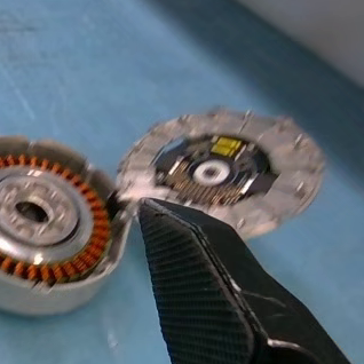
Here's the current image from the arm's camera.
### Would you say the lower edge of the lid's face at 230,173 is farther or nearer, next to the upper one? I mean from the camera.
Nearer.

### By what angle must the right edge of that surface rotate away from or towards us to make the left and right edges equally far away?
Turn it 1° away from us.

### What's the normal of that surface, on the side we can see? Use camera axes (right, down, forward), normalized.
x=-0.08, y=-0.61, z=-0.79

